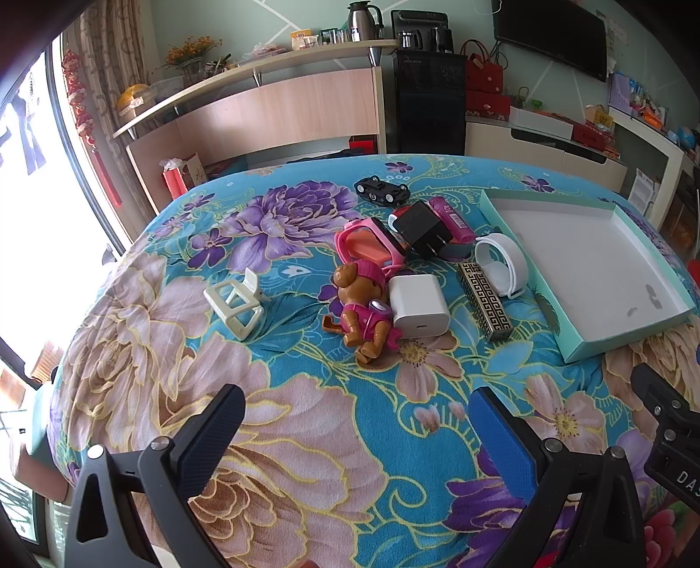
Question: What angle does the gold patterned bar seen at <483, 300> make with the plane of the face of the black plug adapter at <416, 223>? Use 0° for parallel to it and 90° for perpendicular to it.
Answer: 3 degrees

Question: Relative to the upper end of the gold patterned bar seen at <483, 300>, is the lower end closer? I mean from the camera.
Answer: Yes

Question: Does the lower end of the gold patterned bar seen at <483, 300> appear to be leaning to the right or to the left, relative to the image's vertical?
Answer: To the right

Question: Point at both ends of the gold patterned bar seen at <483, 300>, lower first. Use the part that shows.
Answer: <501, 342> and <464, 259>

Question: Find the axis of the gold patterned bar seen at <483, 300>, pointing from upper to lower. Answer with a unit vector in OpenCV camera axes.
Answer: (0.03, 0.70, -0.72)

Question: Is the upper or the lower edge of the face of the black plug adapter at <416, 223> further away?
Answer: The upper edge

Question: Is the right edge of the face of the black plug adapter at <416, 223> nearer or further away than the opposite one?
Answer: Nearer

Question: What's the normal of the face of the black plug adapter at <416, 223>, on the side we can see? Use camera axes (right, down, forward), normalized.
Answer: (-0.68, -0.48, -0.56)

